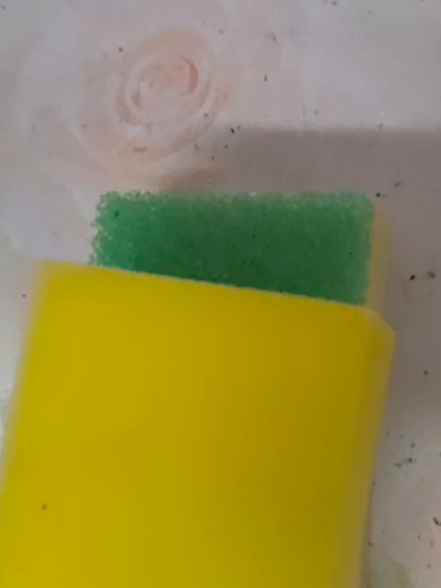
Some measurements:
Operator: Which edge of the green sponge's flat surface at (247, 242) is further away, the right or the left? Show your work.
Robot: Normal (right, down, forward): [-0.35, -0.21, -0.91]
Result: left
